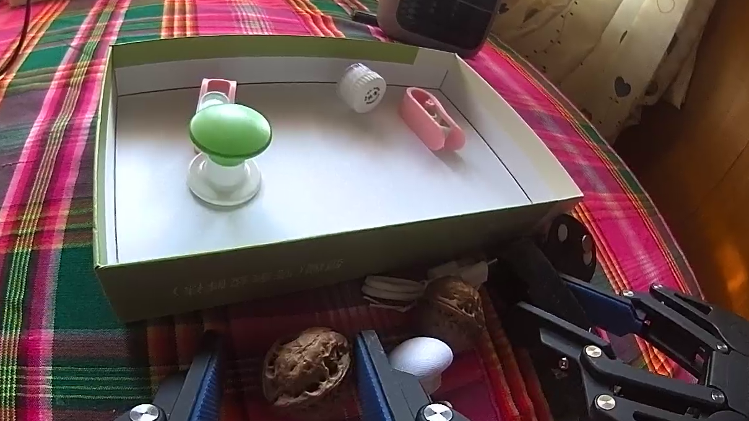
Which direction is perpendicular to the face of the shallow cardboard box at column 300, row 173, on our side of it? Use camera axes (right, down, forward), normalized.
[0.35, -0.63, -0.69]

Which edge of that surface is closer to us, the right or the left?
left

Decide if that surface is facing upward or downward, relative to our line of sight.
up

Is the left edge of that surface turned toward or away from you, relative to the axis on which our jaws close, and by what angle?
toward by 10 degrees

